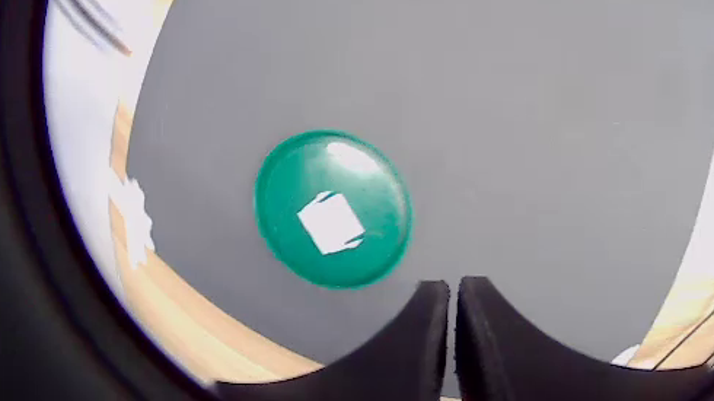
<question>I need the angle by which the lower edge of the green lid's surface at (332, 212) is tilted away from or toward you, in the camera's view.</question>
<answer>Away from me by 5°</answer>
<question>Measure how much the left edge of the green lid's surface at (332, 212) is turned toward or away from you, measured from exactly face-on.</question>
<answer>Away from me by 12°</answer>
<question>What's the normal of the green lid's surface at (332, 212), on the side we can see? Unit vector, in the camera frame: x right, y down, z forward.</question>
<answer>(-0.14, 0.05, -0.99)</answer>
